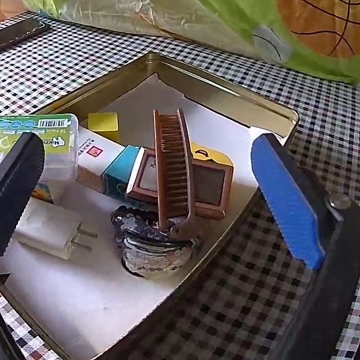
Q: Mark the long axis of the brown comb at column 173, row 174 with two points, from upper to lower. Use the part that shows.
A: column 169, row 109 and column 178, row 240
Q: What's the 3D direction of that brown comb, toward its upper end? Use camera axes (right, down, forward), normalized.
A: (-0.08, -0.94, 0.32)
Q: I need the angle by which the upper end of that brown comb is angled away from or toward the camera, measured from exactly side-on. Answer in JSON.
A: {"direction": "away", "degrees": 21}
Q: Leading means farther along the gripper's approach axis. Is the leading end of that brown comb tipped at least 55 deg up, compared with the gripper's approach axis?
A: No.
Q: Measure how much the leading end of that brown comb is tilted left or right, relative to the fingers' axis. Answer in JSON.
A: {"direction": "left", "degrees": 2}
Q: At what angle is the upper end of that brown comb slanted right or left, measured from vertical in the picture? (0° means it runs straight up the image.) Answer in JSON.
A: {"direction": "left", "degrees": 4}
